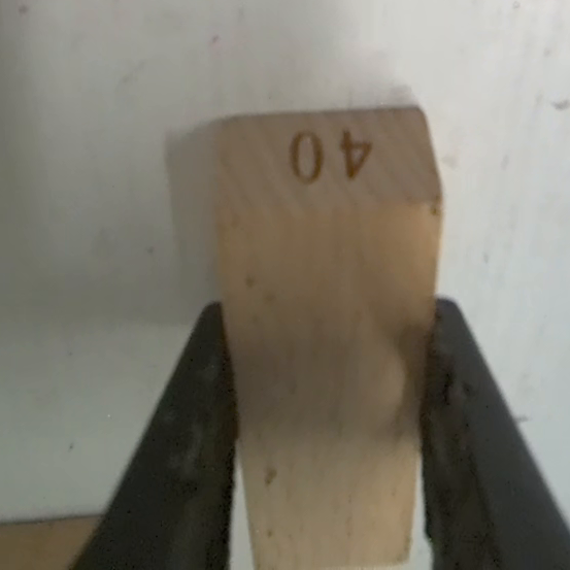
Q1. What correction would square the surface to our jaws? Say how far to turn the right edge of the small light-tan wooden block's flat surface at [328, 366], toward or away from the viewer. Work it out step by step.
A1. Normal (right, down, forward): (-0.01, 0.77, -0.64)
Line between the fingertips: (1.00, 0.01, -0.07)
Result: Turn it toward the viewer by 2 deg

